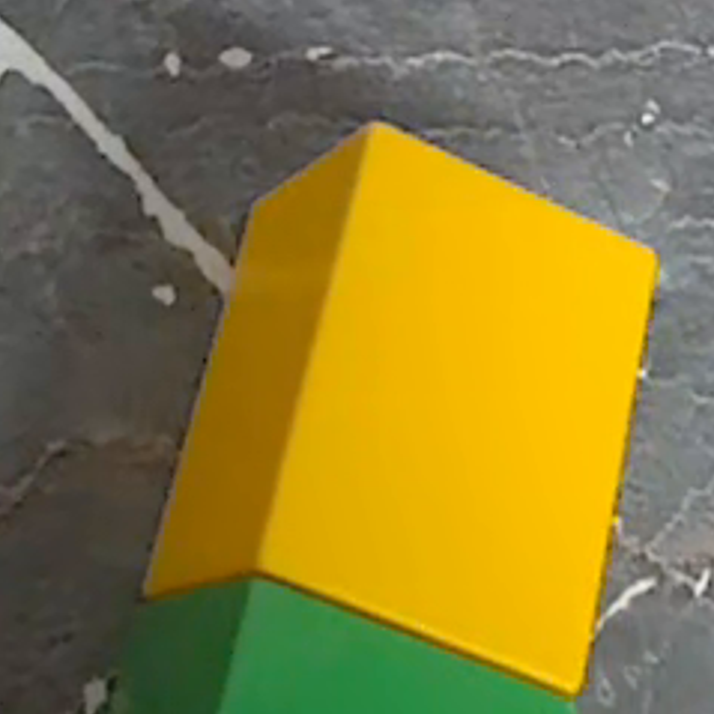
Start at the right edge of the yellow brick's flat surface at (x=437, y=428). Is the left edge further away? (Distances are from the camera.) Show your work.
Normal (right, down, forward): (0.39, -0.15, -0.91)
Result: no
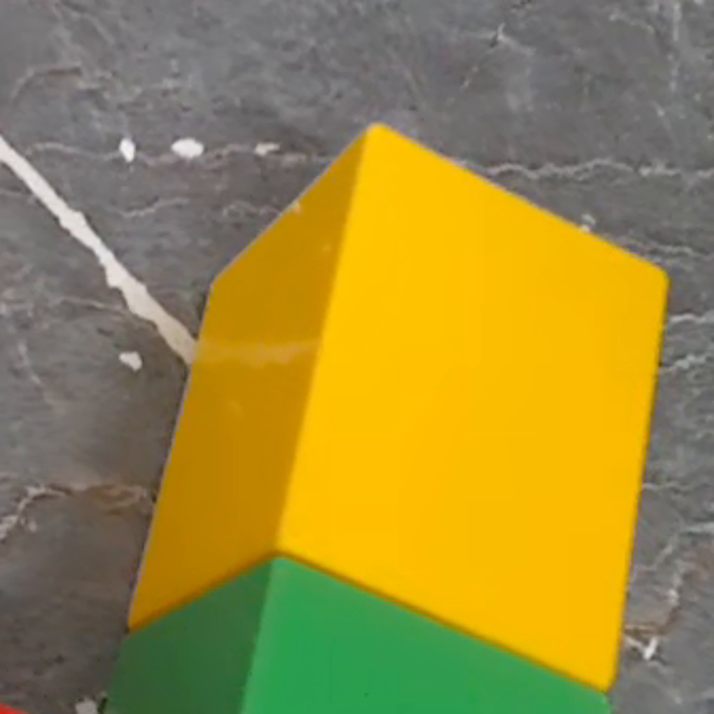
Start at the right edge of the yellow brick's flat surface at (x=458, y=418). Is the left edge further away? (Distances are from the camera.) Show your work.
Normal (right, down, forward): (0.50, -0.34, -0.80)
Result: no
